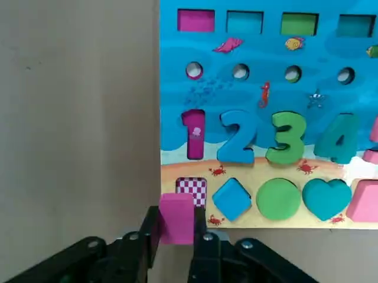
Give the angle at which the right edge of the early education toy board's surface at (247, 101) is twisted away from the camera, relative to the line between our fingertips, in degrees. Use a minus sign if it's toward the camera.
2
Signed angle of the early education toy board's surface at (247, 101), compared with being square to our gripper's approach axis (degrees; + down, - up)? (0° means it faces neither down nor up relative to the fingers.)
4
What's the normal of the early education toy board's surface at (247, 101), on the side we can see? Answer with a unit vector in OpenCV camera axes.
[0.01, 0.18, -0.98]
